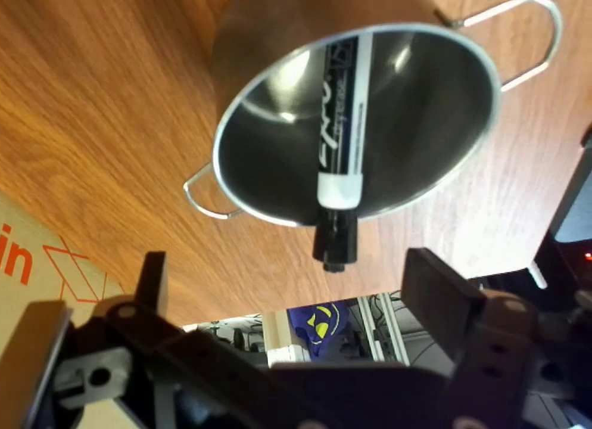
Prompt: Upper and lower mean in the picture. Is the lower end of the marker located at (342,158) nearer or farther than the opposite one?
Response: farther

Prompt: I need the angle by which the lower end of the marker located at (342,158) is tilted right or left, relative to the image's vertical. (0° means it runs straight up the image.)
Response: 3° left

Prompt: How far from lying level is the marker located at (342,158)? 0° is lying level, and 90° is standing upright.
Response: 31°

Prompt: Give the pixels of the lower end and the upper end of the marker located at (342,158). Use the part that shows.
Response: (335,272) and (349,34)

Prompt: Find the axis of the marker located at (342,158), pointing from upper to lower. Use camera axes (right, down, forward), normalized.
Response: (-0.01, 0.91, 0.41)

